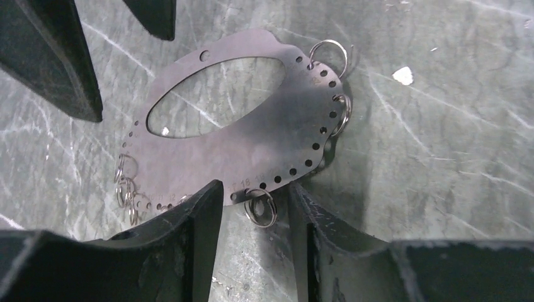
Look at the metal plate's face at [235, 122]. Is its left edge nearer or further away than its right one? further away
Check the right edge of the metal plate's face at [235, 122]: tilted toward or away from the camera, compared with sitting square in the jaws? toward
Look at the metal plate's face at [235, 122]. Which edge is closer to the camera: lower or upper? lower
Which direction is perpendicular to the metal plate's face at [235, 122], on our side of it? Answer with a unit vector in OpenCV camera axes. [-0.40, -0.20, -0.89]
